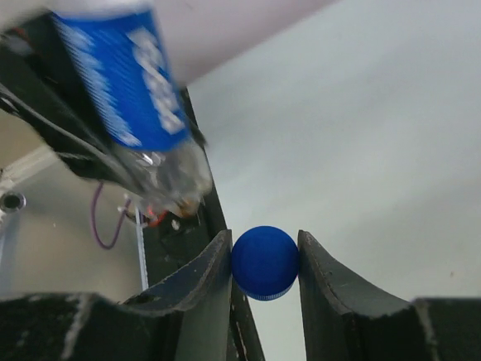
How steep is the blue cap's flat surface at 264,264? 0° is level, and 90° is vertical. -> 22°
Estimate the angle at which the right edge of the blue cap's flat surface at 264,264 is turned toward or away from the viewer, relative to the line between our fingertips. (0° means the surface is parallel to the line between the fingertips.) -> 0°
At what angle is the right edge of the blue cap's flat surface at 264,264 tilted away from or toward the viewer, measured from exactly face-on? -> 1° toward
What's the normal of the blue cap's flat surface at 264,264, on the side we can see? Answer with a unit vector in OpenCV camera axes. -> (-0.08, -0.37, -0.93)
